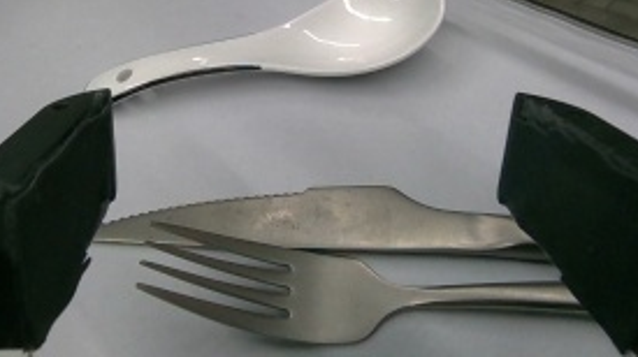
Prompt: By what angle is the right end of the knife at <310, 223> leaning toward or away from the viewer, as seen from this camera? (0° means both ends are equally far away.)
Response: toward the viewer by 4°

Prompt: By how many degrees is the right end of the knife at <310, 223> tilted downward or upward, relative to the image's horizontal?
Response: downward by 1°

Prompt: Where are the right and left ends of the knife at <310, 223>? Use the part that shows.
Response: <543, 225> and <96, 219>

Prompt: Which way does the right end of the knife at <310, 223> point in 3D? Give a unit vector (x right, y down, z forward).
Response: [1.00, -0.01, -0.05]

